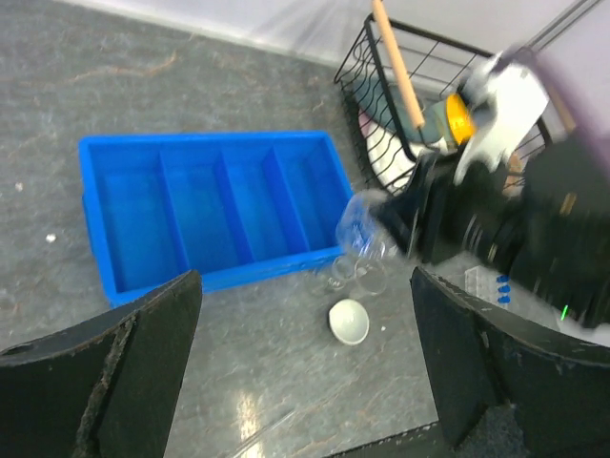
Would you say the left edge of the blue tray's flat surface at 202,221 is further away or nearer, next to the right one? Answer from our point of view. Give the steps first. Normal (right, down, forward): (0.42, -0.37, -0.83)
Result: Nearer
